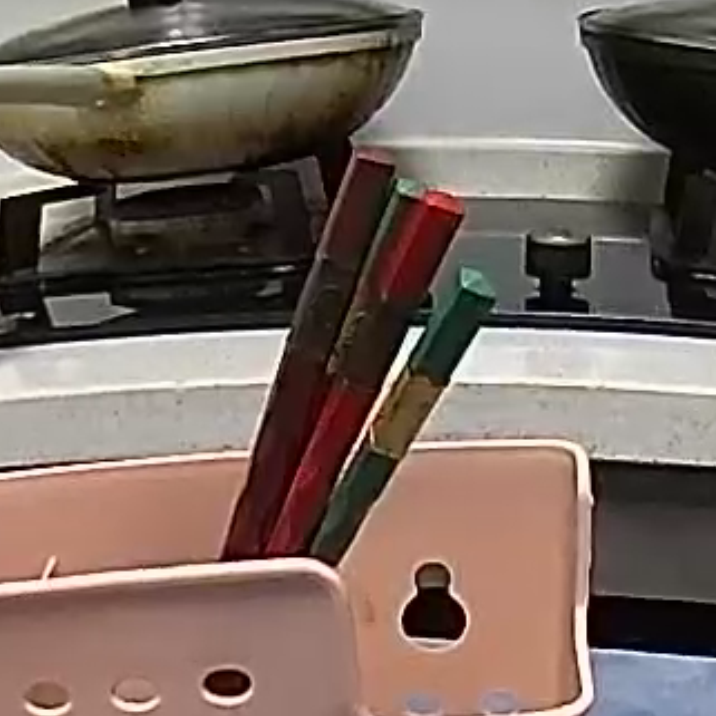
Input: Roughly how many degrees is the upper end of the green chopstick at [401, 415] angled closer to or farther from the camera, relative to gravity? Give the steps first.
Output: Ends: upper [484, 276]; lower [320, 558]
Axis, lower to upper (right, down, forward): (0.38, -0.75, -0.54)
Up: (-0.06, -0.96, -0.28)
Result: 20 degrees closer to the camera.
